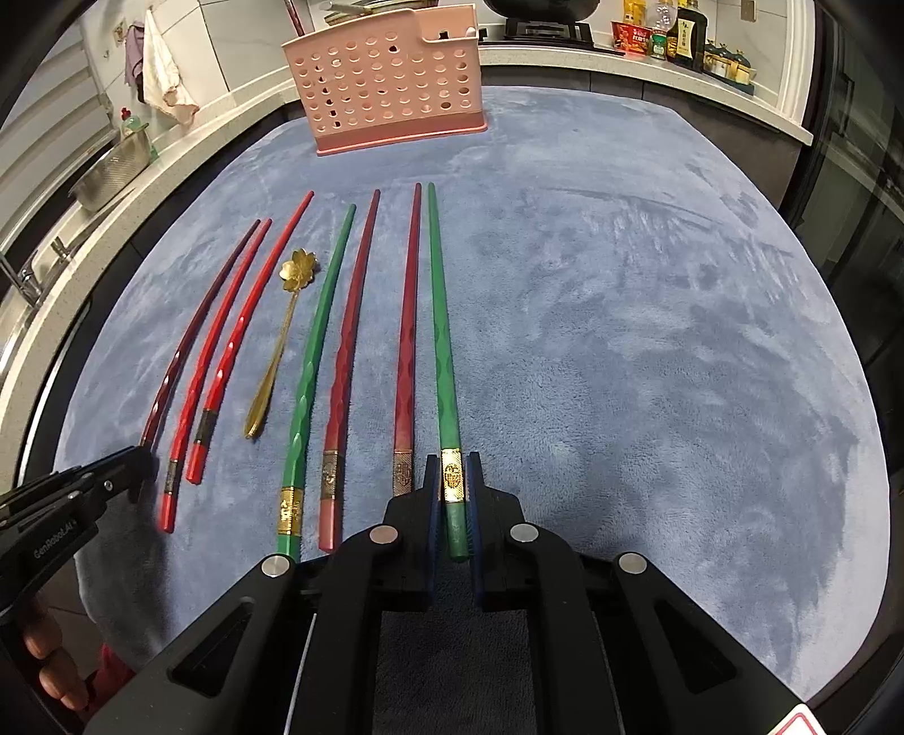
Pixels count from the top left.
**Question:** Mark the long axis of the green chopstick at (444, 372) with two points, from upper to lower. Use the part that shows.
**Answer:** (431, 182) and (459, 561)

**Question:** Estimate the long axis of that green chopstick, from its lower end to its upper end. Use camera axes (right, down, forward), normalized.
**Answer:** [-0.07, -0.83, 0.56]

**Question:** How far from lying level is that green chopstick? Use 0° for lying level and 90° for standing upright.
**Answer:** 2°

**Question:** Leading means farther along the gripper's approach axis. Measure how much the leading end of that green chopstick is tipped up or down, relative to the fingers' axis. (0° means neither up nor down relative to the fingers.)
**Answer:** 43° up

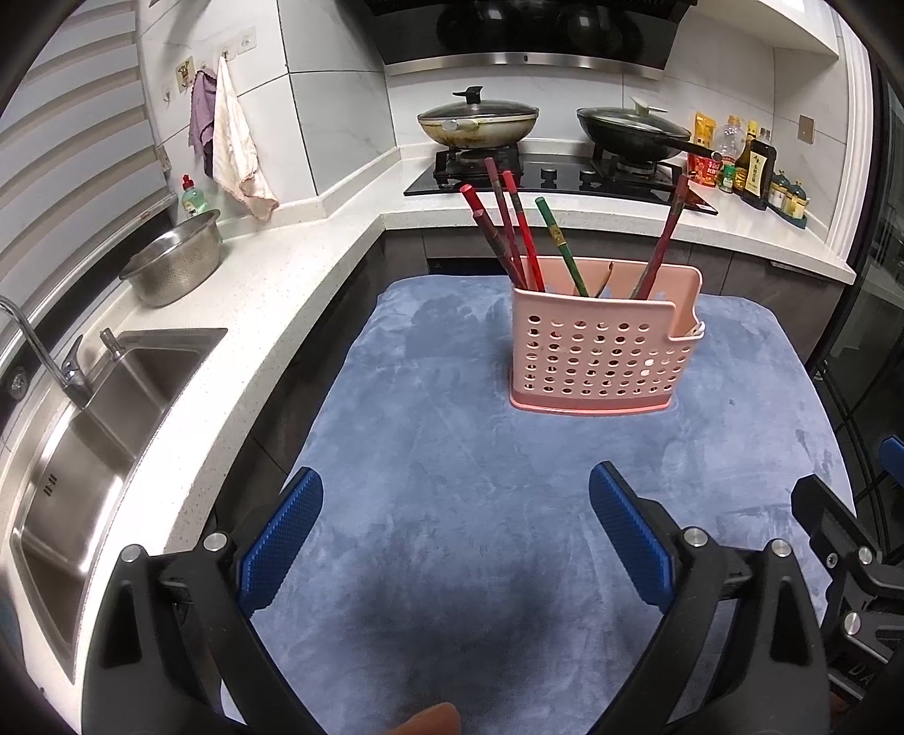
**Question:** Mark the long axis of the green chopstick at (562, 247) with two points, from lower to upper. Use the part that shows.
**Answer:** (585, 298) and (537, 197)

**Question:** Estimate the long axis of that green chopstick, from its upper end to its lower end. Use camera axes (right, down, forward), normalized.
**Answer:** [0.53, 0.65, 0.54]

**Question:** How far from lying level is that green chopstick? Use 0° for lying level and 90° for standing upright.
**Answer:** 63°

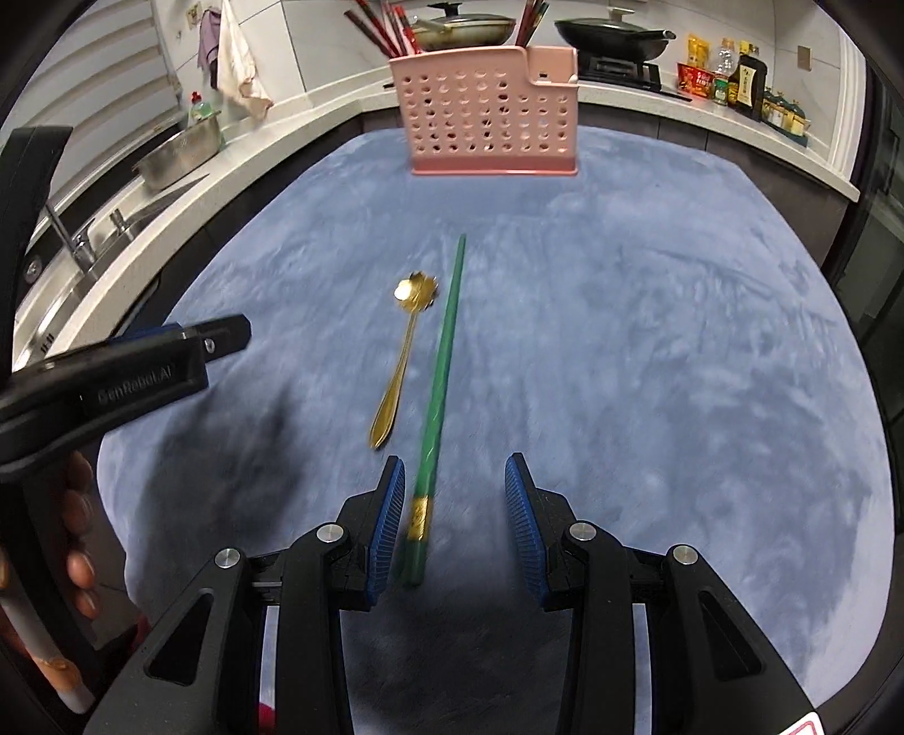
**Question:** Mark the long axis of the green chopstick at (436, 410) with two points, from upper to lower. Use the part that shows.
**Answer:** (463, 234) and (411, 585)

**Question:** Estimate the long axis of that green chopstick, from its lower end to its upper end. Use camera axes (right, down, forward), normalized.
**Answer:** [0.11, -0.80, 0.59]

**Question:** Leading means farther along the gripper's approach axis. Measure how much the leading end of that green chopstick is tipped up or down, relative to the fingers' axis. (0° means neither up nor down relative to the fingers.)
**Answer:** 41° up

